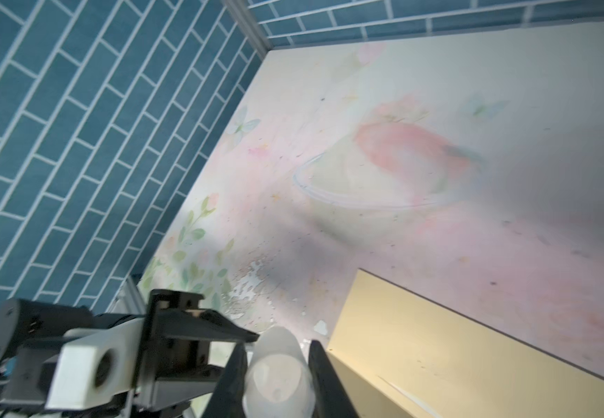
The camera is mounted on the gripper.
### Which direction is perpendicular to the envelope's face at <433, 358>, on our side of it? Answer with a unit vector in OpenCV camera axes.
[-0.47, -0.37, -0.80]

